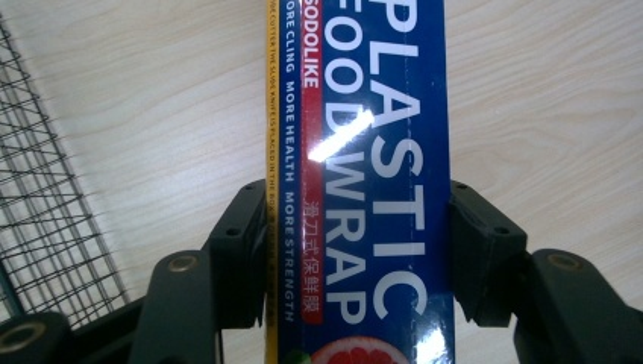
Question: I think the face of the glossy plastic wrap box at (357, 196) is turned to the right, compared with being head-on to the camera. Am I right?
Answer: Yes.

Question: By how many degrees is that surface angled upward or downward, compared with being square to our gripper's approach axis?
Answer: 25° upward.

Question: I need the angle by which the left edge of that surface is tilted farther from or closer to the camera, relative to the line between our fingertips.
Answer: 8° closer to the camera.

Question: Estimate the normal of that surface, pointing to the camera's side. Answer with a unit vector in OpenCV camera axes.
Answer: (0.14, -0.13, -0.98)

